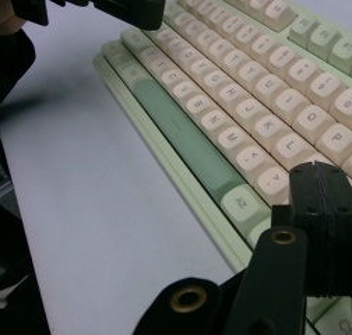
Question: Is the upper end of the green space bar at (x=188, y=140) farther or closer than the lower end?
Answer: Farther.

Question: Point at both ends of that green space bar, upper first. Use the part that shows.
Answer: (x=139, y=81) and (x=232, y=192)

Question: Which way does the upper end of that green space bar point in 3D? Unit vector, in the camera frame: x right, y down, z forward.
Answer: (-0.42, -0.60, 0.69)

